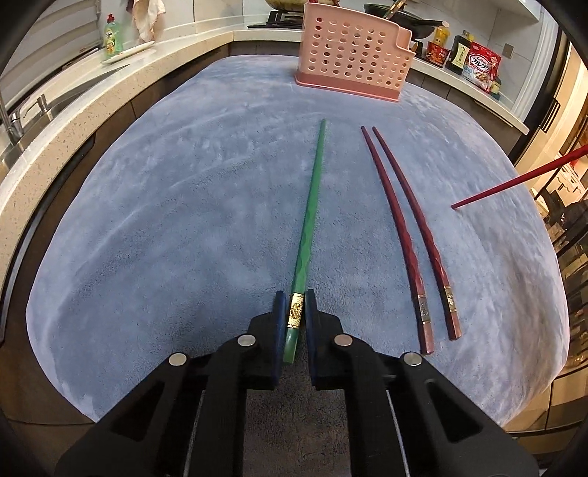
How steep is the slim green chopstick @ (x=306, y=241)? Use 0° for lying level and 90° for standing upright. 0 degrees
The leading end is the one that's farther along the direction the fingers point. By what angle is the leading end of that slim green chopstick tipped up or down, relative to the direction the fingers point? up by 42 degrees
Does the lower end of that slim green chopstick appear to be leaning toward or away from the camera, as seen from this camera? toward
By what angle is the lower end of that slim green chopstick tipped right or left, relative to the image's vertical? left by 9 degrees
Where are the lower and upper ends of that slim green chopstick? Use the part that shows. (x=286, y=362) and (x=324, y=119)
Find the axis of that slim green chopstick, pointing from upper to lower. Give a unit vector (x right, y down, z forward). (-0.16, 0.83, -0.53)
